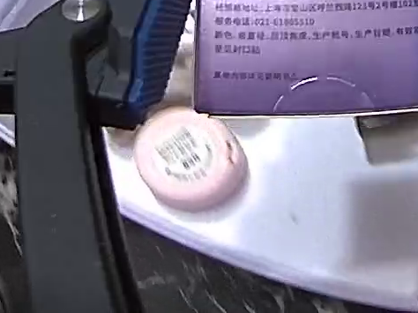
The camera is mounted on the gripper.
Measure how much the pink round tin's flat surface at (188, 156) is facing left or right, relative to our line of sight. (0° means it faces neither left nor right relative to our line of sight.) 13 deg left
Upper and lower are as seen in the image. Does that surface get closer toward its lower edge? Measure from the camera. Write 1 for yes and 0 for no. 1
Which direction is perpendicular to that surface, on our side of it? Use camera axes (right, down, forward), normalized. (-0.19, -0.20, -0.96)
